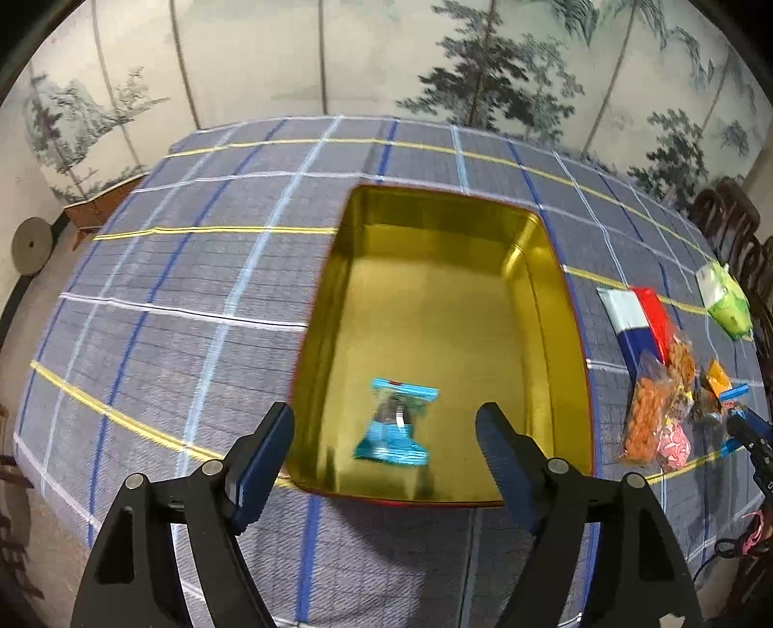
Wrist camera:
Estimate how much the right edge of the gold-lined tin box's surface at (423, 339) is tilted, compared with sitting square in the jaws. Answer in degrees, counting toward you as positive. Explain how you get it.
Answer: Normal (right, down, forward): [0.05, -0.53, -0.85]
Line between the fingertips: [1.00, 0.01, 0.02]
Result: -2
